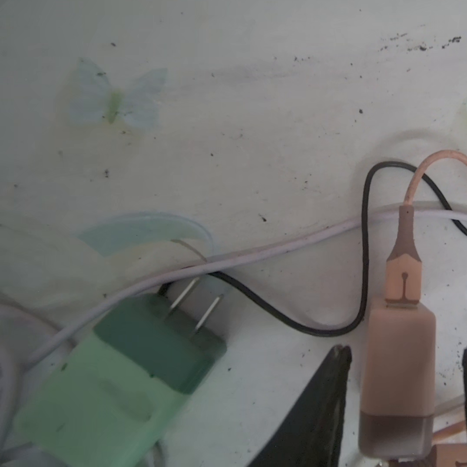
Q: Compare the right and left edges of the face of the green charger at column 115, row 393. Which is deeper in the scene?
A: Left
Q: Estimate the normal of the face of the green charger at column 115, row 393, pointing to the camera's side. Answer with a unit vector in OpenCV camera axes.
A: (-0.29, -0.09, -0.95)
